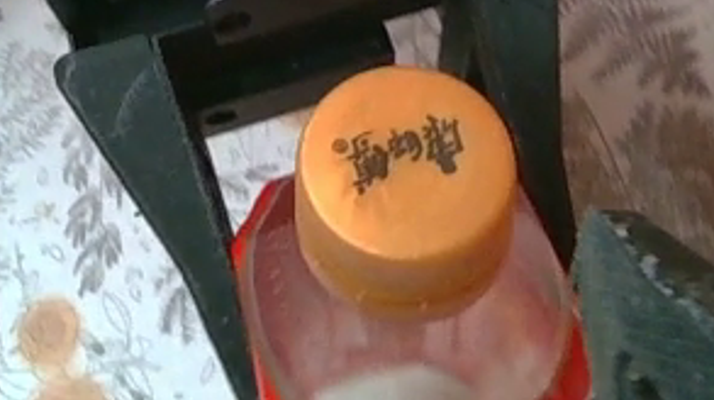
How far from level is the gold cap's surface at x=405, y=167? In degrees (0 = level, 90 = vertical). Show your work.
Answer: Normal (right, down, forward): (-0.04, -0.29, -0.96)
Up: (-0.01, -0.39, -0.92)
Result: 6°
